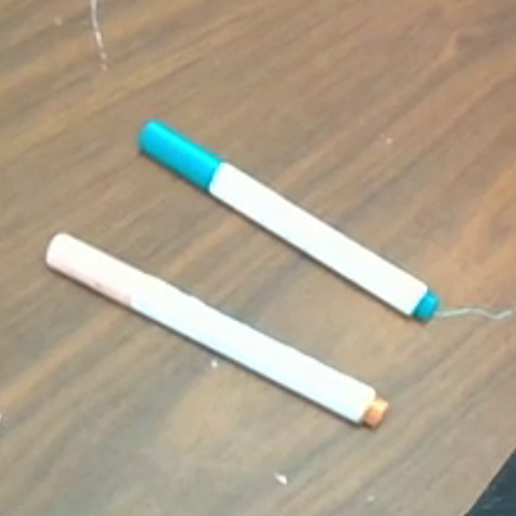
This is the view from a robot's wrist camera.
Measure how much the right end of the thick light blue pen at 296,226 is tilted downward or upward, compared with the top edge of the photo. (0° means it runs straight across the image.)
32 degrees down.

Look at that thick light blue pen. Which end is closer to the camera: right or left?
Right.

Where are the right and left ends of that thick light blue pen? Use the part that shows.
435,312 and 141,131

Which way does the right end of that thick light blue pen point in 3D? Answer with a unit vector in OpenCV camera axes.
[0.83, 0.53, -0.18]

